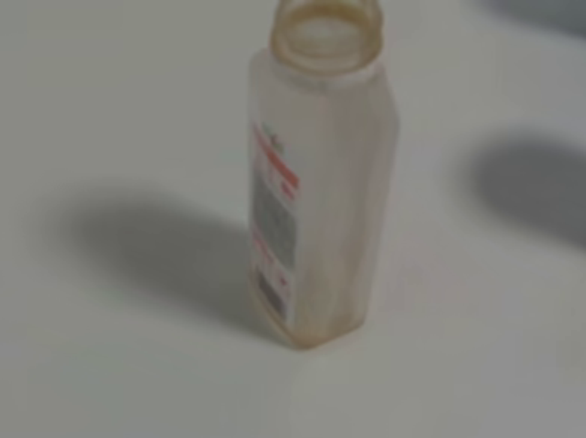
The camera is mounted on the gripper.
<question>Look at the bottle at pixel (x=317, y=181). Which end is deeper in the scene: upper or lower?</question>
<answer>the lower end</answer>
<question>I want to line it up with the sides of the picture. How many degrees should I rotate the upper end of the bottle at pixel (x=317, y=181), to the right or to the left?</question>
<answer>turn it 3° to the left</answer>
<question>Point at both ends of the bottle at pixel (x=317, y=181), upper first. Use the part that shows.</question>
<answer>(x=326, y=0) and (x=309, y=347)</answer>
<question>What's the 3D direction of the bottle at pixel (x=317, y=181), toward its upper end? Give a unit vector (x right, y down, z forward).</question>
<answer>(0.01, -0.74, -0.67)</answer>
